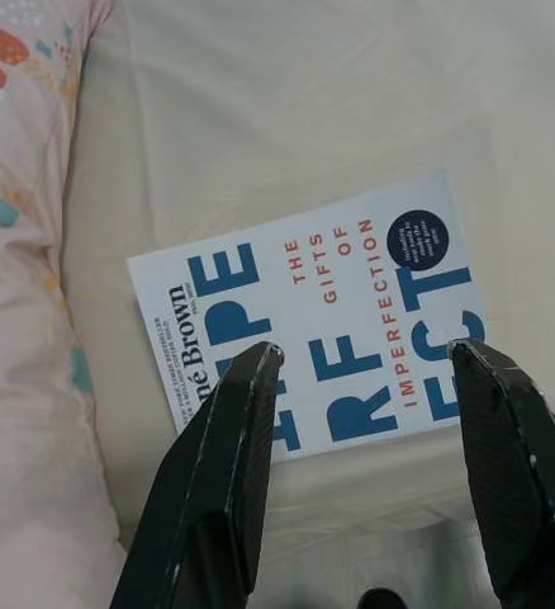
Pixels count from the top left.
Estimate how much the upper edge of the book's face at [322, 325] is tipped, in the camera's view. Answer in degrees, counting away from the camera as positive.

-2

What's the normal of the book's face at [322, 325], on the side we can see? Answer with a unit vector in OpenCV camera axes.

x=-0.20, y=0.00, z=-0.98

